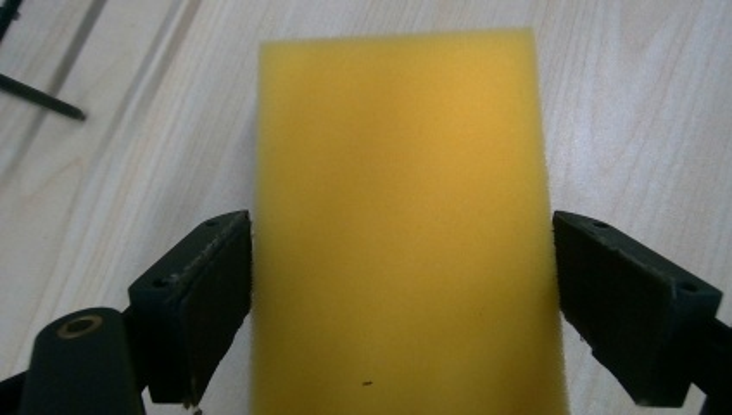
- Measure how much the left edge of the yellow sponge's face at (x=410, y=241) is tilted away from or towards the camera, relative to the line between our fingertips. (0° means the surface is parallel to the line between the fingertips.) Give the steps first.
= Normal (right, down, forward): (-0.06, -0.16, -0.99)
Line between the fingertips: (1.00, 0.00, 0.00)
Result: 3° away from the camera.
